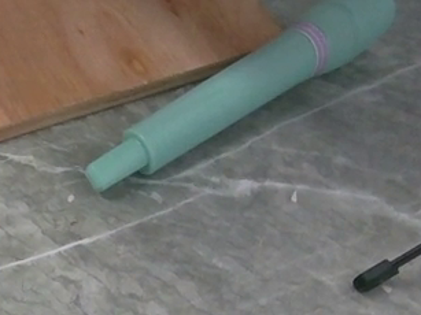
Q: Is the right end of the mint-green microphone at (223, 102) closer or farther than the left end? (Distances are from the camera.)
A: farther
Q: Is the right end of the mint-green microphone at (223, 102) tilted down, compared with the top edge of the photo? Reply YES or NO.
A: NO
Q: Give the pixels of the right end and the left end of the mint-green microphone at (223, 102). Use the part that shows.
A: (393, 0) and (90, 182)
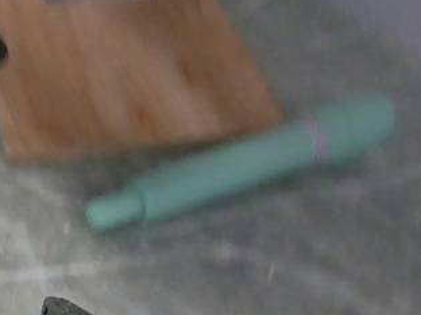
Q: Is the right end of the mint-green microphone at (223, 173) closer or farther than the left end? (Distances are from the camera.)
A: farther
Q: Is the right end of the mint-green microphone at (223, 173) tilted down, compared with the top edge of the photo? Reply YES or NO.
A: NO
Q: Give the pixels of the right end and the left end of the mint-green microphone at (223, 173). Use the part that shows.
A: (396, 112) and (87, 220)
